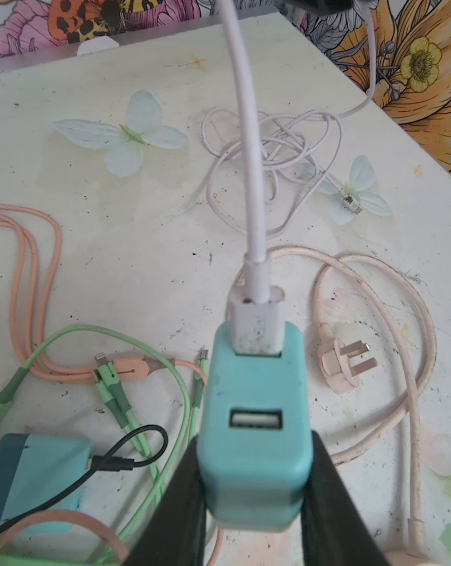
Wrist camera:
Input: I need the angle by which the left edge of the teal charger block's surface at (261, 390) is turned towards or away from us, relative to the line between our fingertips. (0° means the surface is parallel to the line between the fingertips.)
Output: towards by 1 degree
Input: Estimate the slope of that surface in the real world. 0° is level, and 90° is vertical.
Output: 20 degrees
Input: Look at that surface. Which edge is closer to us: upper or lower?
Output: lower
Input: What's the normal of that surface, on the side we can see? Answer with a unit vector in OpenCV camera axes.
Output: x=-0.04, y=-0.66, z=-0.75
